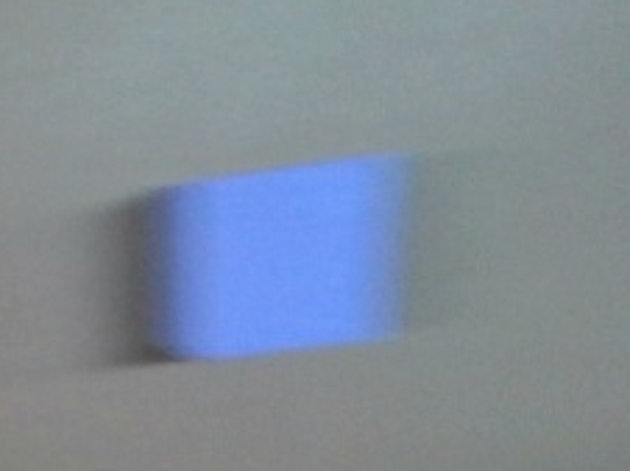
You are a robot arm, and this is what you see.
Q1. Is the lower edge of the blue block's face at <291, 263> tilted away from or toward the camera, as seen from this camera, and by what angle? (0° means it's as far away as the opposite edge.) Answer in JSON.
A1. {"direction": "away", "degrees": 7}

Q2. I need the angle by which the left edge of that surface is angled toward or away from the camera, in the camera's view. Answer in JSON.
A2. {"direction": "toward", "degrees": 18}

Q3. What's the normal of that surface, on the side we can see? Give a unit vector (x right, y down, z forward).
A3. (0.31, 0.09, -0.94)

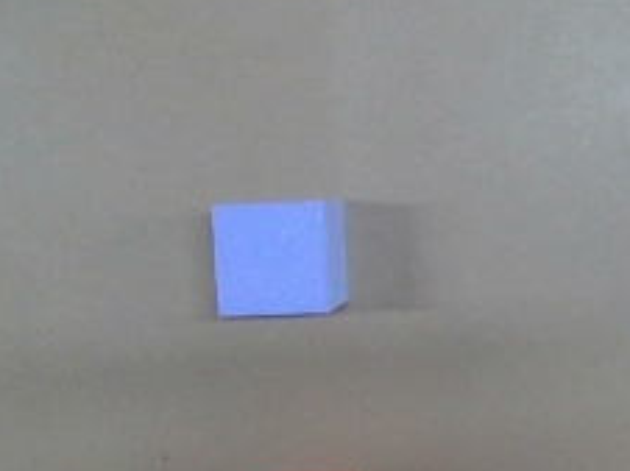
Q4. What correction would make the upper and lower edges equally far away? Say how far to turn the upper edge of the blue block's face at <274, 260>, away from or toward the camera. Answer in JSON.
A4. {"turn": "away", "degrees": 7}

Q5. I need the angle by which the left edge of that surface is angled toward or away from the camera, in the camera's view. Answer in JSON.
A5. {"direction": "away", "degrees": 14}

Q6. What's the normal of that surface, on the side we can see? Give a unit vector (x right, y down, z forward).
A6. (-0.21, 0.09, -0.97)

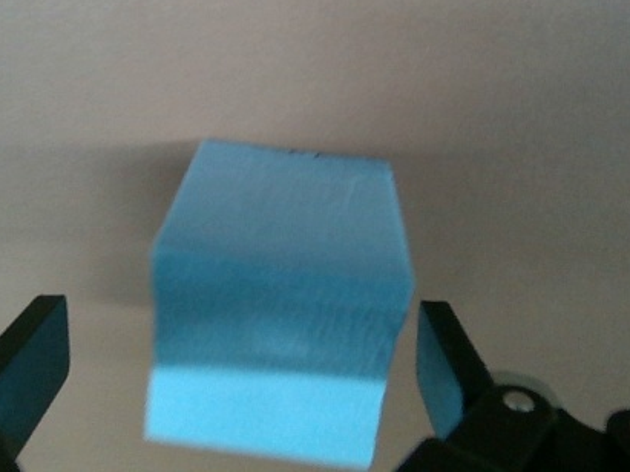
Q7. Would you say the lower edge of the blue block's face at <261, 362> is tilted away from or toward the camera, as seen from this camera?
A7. Away

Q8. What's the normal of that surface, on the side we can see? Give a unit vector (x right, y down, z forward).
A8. (-0.03, 0.48, -0.87)

